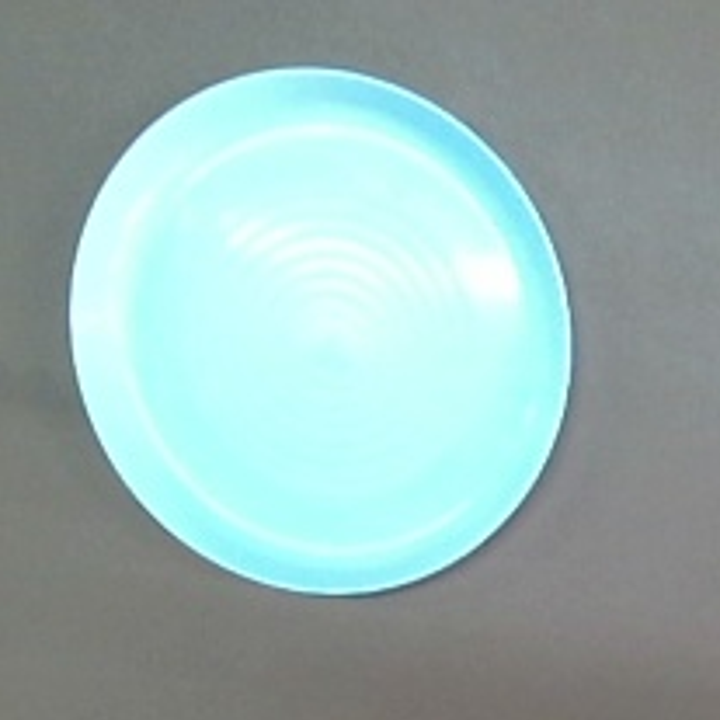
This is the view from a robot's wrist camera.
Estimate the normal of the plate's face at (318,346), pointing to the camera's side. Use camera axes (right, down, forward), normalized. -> (-0.14, -0.03, -0.99)
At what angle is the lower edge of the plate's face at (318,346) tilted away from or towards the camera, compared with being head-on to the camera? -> Towards by 2°.
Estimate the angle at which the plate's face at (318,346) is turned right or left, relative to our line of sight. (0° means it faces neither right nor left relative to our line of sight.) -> Left by 10°.
